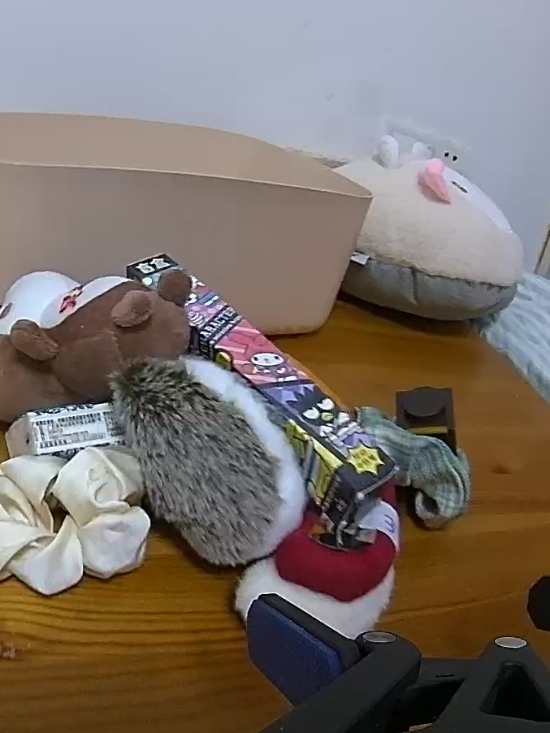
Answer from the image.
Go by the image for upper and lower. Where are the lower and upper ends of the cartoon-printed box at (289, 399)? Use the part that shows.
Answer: (387, 522) and (182, 282)
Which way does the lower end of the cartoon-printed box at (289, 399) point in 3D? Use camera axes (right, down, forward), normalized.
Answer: x=0.58, y=0.63, z=-0.52
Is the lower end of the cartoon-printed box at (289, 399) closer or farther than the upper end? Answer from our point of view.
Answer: Closer
